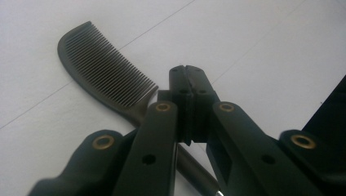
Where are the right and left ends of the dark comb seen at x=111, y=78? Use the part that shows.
x=150, y=114 and x=64, y=35

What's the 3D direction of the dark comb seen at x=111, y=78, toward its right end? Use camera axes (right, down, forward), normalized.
(0.74, 0.66, -0.07)

